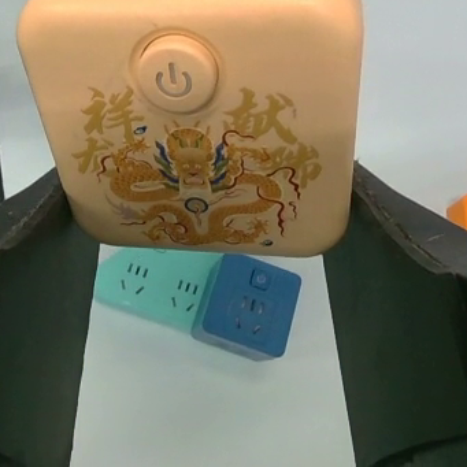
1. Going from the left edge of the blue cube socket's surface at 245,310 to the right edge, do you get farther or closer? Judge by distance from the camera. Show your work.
Normal (right, down, forward): x=0.15, y=-0.35, z=-0.93
Result: Farther.
